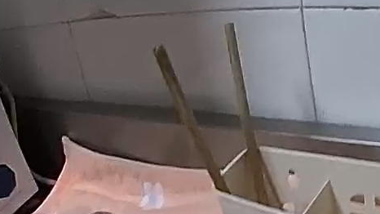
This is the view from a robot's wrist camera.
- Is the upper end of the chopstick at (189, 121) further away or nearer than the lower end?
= Nearer.
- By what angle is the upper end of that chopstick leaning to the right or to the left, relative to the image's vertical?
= Left by 25°.
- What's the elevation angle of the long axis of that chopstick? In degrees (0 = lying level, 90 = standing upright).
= 80°.
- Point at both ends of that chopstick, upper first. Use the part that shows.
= (156, 46) and (225, 194)
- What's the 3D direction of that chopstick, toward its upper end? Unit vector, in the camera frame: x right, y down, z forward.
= (-0.40, -0.84, -0.35)
